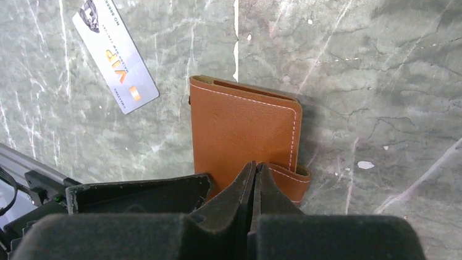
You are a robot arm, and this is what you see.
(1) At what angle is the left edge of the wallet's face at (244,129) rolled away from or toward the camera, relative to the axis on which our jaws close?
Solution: 25 degrees away
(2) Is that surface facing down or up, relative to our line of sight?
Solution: down
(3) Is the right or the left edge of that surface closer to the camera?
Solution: right
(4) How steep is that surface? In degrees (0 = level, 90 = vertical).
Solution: 2 degrees
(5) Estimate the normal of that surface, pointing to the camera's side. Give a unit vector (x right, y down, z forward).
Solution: x=-0.53, y=0.38, z=-0.76
